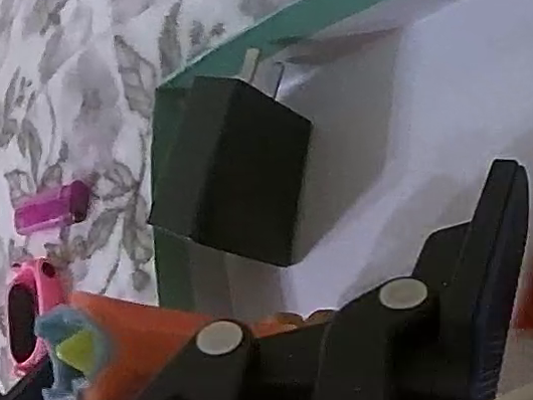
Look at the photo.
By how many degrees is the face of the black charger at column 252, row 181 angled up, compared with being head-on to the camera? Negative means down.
-5
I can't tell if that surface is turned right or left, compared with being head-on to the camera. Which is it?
right
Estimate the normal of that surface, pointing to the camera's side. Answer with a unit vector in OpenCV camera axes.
(0.66, 0.08, -0.75)
